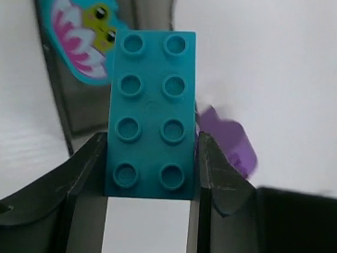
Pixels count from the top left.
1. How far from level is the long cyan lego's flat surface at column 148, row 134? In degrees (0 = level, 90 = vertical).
41 degrees
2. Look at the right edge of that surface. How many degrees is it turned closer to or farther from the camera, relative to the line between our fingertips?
1 degree closer
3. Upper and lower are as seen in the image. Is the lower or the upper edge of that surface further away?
Upper
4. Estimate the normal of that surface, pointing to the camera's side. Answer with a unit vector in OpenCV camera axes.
[0.03, -0.17, -0.98]
